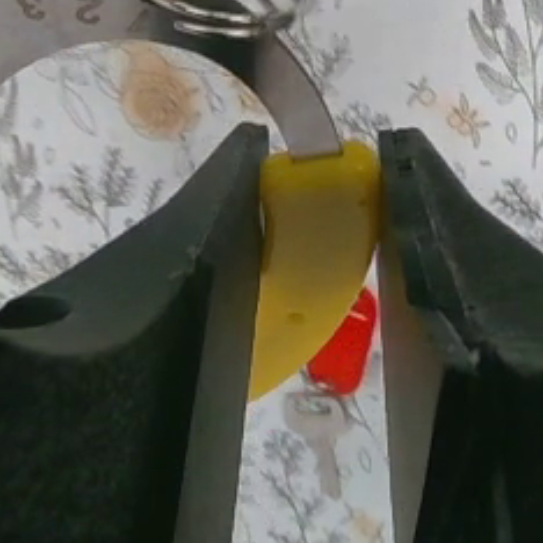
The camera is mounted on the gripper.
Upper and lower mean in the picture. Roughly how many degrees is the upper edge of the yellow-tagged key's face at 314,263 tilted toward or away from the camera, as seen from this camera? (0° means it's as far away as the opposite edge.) Toward the camera by 45°.
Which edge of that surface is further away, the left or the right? The right edge.
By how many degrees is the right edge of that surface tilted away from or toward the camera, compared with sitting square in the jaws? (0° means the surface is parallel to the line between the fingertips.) Away from the camera by 8°.
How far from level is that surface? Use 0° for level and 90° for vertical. 22°.
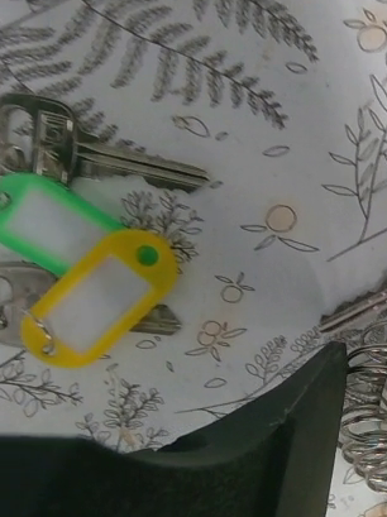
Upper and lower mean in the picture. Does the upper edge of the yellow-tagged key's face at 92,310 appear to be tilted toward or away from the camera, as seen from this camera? Toward the camera.
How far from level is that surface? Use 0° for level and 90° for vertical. 3°.
